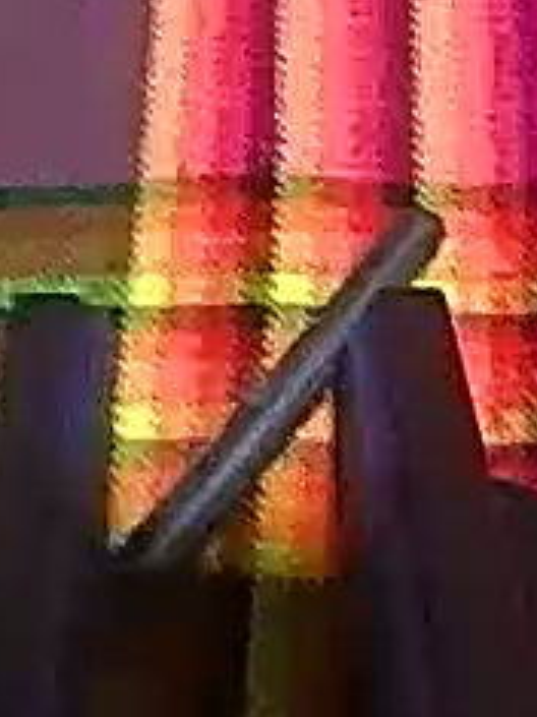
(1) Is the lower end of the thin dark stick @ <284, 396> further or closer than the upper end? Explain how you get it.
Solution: Ends: lower <138, 581>; upper <426, 208>
Axis, upper to lower (right, down, forward): (-0.59, 0.77, -0.22)
Result: Closer.
